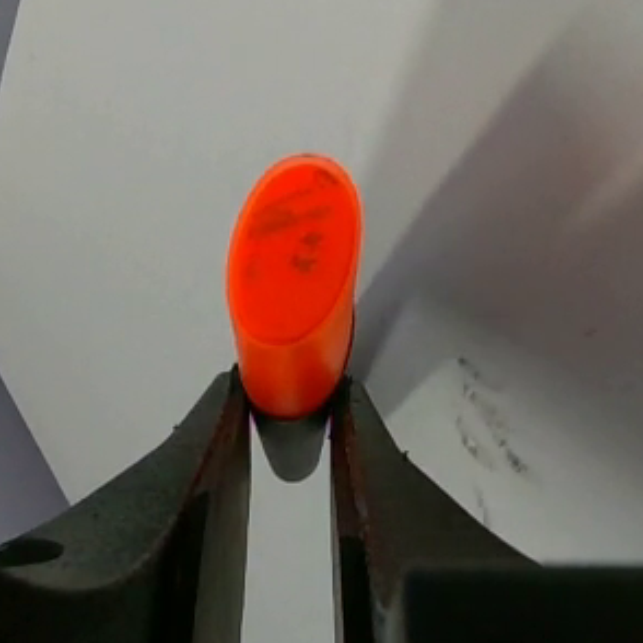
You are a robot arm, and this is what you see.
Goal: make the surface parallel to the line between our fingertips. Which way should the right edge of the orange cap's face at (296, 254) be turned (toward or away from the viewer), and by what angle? turn it 6 deg toward the viewer
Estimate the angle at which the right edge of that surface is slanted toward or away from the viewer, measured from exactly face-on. 4 deg away
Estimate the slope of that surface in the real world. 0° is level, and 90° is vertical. 59 deg
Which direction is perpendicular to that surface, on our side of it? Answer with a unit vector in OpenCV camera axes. [0.09, -0.03, -1.00]
